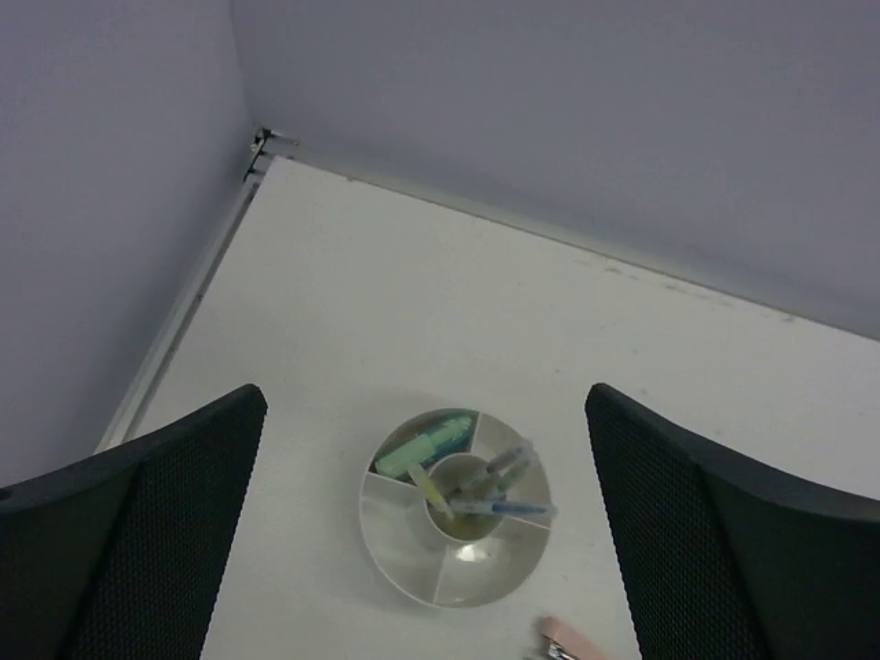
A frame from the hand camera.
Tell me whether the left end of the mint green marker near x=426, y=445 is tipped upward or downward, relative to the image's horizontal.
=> down
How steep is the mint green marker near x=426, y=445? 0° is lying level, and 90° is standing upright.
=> 11 degrees
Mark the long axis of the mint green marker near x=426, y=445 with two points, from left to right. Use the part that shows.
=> x=377, y=472 and x=473, y=419
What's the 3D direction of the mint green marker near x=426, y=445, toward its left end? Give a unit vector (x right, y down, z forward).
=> [-0.88, 0.45, -0.16]
